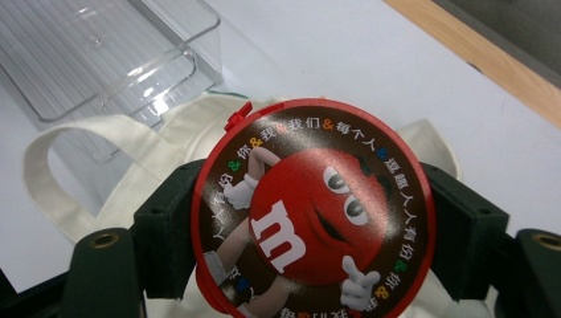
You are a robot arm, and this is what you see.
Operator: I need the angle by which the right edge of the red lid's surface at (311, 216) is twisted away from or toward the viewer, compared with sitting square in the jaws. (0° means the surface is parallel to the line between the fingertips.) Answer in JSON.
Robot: {"direction": "none", "degrees": 0}
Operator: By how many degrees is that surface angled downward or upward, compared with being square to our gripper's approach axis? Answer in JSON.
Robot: {"direction": "up", "degrees": 19}
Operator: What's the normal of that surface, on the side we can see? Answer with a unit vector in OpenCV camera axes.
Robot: x=0.01, y=-0.02, z=-1.00
